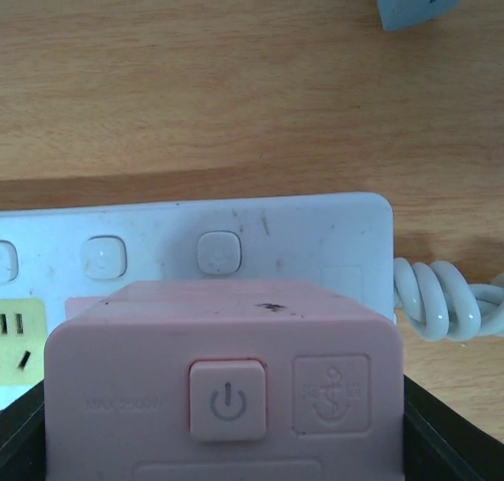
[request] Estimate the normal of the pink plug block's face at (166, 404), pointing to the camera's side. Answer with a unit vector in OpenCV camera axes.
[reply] [0.13, 0.01, -0.99]
